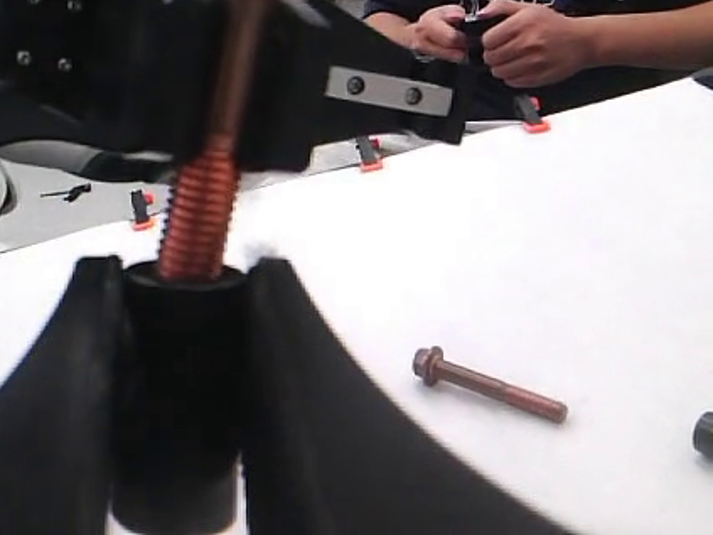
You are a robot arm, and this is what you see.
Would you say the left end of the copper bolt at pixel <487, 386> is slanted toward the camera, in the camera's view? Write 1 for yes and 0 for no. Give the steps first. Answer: Ends: left <414, 359>; right <566, 416>
Axis, right to left (right, down, forward): x=-0.85, y=-0.24, z=0.47
Result: 0
